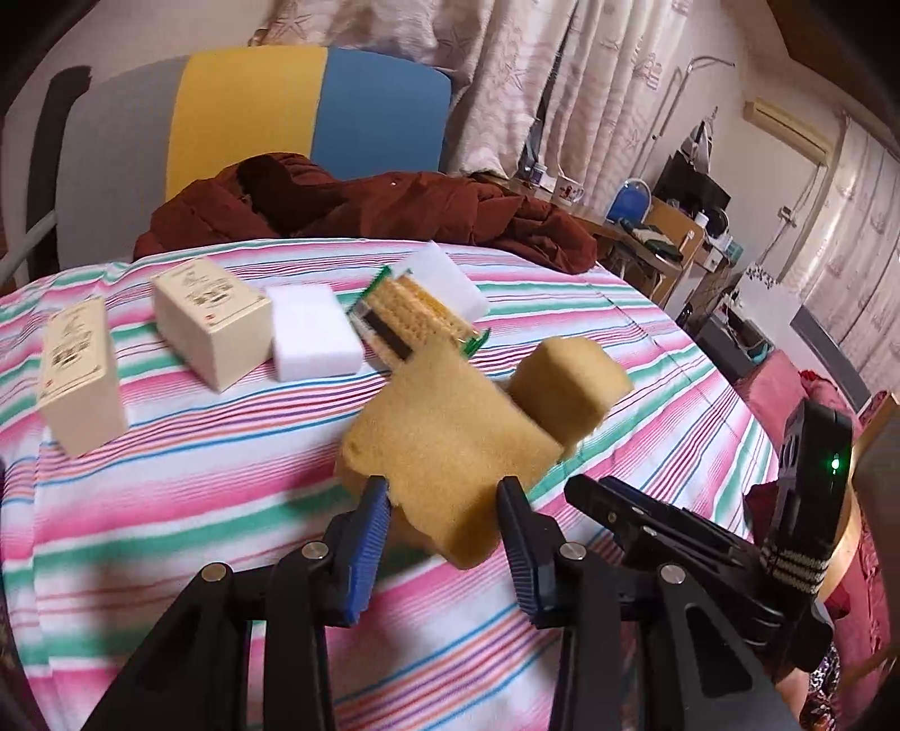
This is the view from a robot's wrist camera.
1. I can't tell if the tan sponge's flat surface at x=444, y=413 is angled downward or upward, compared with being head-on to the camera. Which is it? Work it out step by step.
Normal (right, down, forward): (0.17, -0.59, -0.79)
Result: upward
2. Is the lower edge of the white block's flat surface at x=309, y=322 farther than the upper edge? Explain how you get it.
Normal (right, down, forward): (0.33, -0.73, -0.60)
Result: nope
